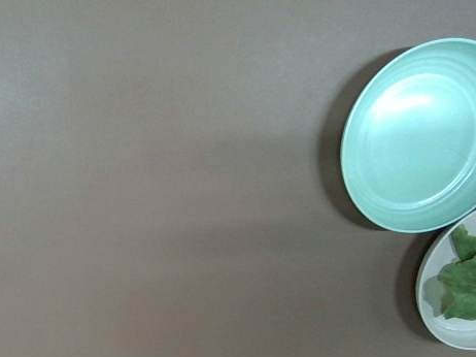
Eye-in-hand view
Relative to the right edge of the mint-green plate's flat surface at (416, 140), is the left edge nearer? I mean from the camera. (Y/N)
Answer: Y
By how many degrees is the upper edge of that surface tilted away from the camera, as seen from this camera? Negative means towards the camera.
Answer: -6
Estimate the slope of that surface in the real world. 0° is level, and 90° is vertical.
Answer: 1 degree
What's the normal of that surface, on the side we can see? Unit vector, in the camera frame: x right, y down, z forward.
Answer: [0.30, 0.13, -0.94]
